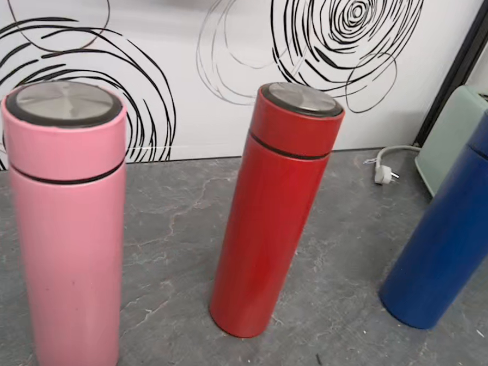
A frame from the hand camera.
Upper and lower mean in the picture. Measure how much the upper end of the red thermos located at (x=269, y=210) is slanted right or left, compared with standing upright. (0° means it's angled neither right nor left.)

right by 1°

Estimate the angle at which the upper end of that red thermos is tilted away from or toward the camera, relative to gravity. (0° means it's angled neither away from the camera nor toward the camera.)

0°

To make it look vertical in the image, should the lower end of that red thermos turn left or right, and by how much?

turn it right by 17°

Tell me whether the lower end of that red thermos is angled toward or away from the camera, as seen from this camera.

away

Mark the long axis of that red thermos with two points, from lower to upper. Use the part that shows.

(x=230, y=335) and (x=307, y=86)

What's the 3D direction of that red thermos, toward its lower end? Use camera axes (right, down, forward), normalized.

[-0.22, 0.83, 0.52]

